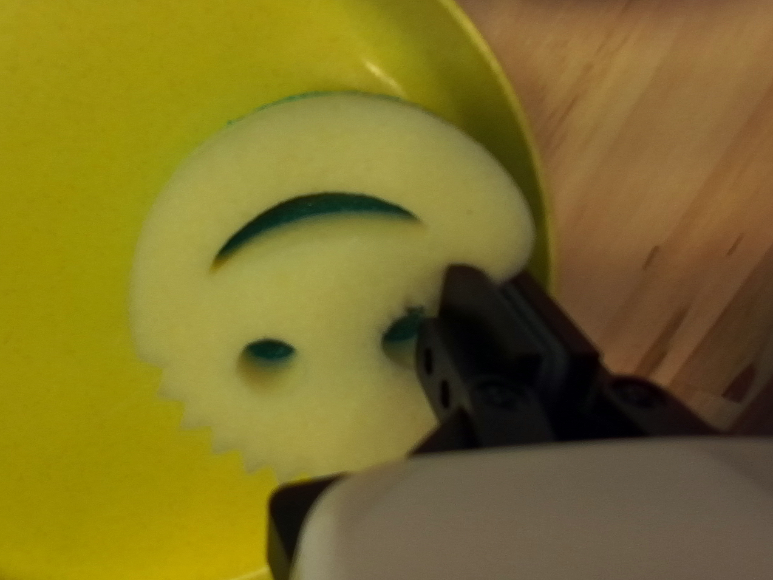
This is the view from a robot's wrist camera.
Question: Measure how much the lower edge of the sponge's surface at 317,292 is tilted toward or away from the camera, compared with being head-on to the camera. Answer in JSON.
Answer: {"direction": "away", "degrees": 23}

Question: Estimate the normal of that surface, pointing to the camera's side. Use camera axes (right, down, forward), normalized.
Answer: [0.20, 0.39, -0.90]

